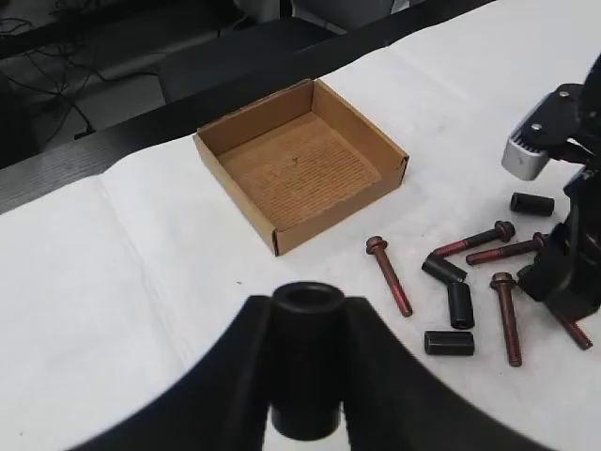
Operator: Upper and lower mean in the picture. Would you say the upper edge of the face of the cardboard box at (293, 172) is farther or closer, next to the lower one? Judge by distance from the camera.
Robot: farther
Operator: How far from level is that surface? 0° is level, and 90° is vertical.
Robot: 0 degrees
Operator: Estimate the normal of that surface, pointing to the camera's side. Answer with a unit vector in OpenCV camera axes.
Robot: (-0.04, -0.59, -0.81)
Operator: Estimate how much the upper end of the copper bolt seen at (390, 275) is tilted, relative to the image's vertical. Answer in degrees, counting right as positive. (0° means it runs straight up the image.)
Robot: -25
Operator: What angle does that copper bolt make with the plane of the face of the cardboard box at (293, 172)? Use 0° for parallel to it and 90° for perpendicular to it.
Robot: 5 degrees
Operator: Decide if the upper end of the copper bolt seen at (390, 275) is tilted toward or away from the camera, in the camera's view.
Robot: away from the camera
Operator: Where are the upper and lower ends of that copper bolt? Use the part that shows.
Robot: (372, 237) and (409, 316)
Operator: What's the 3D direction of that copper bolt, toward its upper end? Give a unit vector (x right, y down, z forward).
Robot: (-0.30, -0.81, 0.50)
